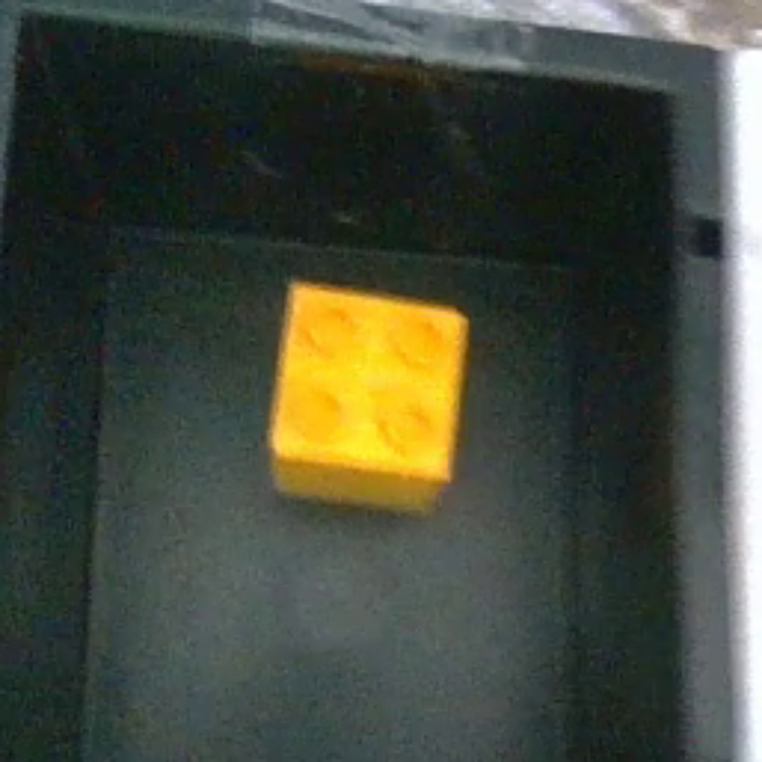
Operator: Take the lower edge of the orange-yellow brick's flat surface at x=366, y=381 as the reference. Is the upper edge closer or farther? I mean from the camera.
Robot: Farther
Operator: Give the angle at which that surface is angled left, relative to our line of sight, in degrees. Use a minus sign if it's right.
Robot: -2
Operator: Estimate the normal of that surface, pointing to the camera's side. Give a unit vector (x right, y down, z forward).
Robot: (0.04, -0.19, -0.98)
